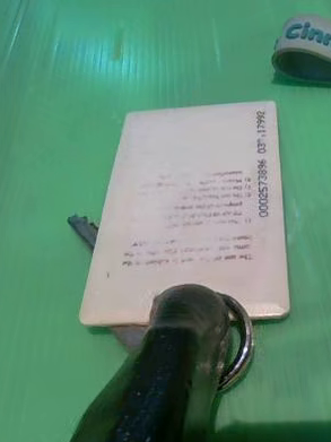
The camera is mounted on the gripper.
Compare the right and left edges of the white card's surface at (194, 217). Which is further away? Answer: The left edge
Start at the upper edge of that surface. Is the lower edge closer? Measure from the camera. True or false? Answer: True
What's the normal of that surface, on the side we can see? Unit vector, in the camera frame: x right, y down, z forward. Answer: x=-0.26, y=-0.63, z=-0.73
